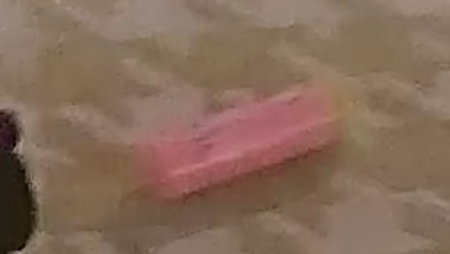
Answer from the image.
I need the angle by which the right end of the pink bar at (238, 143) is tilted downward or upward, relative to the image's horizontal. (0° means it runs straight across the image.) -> 18 degrees up
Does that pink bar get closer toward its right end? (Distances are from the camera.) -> No
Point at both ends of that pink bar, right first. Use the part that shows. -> (338, 110) and (137, 176)
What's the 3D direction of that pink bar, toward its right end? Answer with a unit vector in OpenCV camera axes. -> (0.83, -0.26, 0.50)
